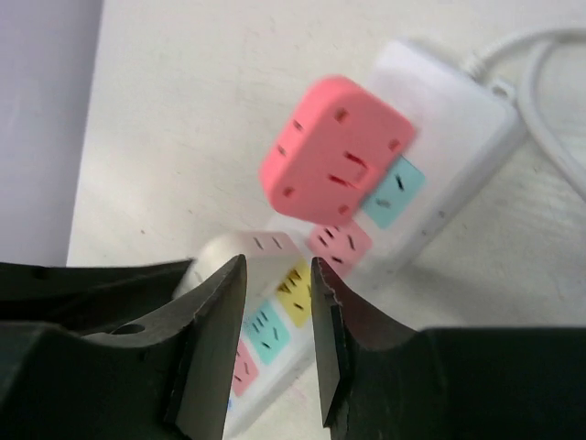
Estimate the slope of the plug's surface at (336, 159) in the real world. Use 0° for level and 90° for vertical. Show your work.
Normal (right, down, forward): [0.41, 0.61, -0.67]
Up: [-0.67, -0.02, -0.74]
Result: 78 degrees
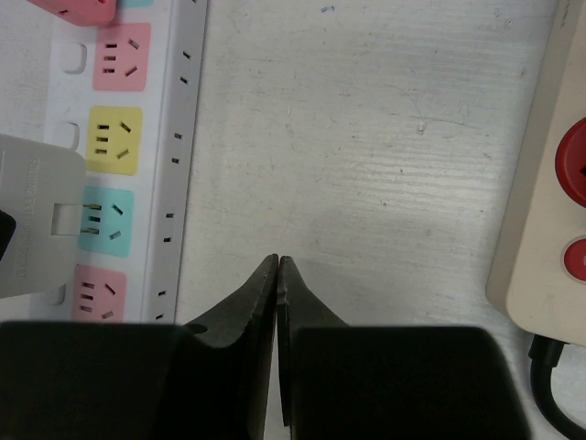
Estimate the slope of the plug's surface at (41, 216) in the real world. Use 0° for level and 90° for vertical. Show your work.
Normal (right, down, forward): [0.94, 0.17, -0.30]
Up: [-0.29, 0.00, -0.96]
Result: 89 degrees
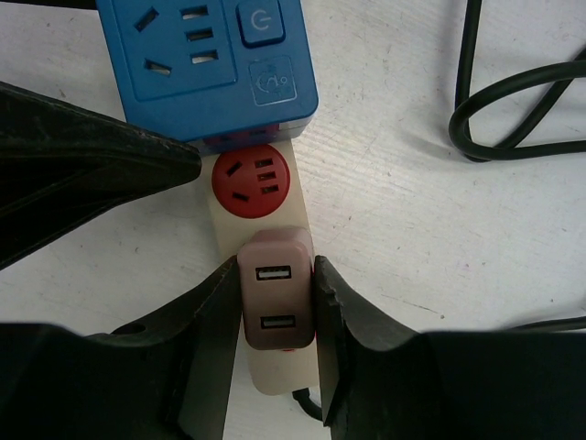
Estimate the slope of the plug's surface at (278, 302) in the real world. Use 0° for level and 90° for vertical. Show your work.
Normal (right, down, forward): [-0.02, 0.11, -0.99]
Up: [0.10, 0.11, -0.99]
Result: 7 degrees
